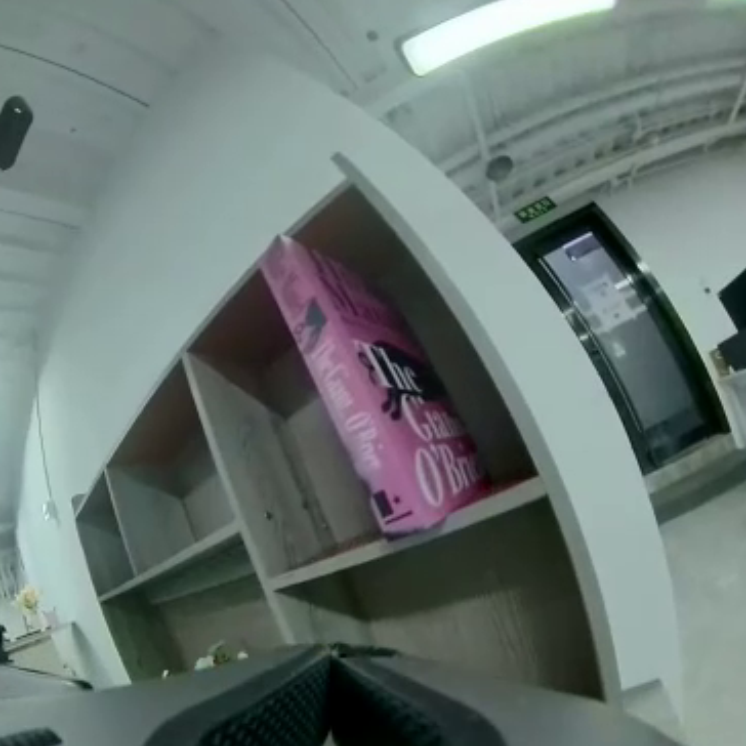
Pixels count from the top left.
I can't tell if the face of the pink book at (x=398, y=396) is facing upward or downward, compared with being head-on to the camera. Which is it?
upward
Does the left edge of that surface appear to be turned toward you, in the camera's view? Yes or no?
yes
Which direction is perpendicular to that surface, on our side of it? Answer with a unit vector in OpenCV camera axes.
x=0.72, y=-0.57, z=-0.40
